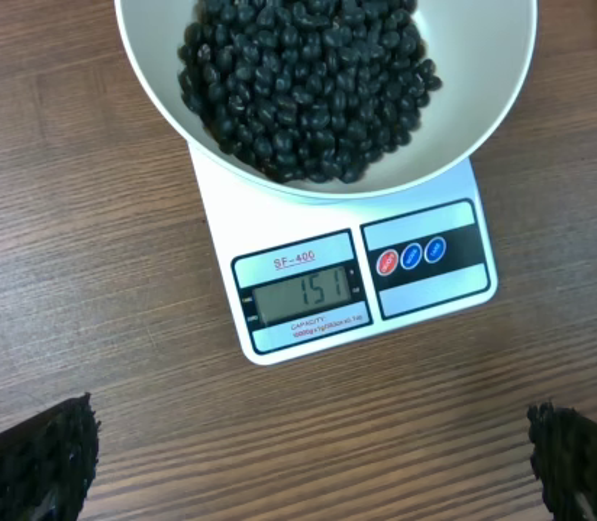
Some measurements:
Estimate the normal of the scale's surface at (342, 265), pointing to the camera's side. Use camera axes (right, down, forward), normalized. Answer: [0.08, 0.04, -1.00]
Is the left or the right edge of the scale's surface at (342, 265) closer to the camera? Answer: left
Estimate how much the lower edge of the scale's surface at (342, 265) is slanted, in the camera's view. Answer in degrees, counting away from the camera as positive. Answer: 3
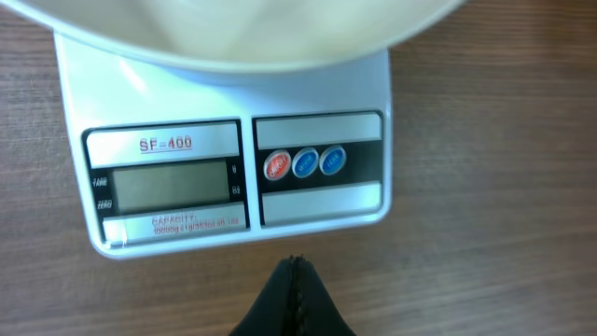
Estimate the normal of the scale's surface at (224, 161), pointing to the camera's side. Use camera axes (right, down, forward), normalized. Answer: [0.21, 0.17, -0.96]
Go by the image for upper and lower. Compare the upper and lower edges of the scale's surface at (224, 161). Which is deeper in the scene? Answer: lower
